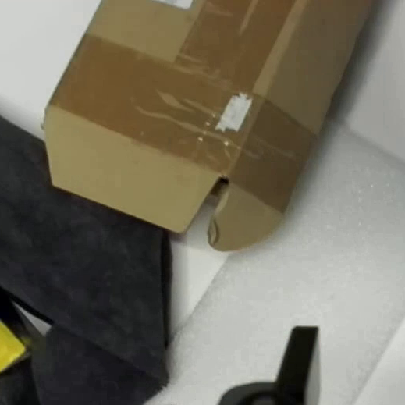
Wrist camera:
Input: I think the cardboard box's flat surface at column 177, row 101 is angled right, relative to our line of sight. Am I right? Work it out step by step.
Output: Normal (right, down, forward): [-0.35, -0.31, -0.89]
Result: no
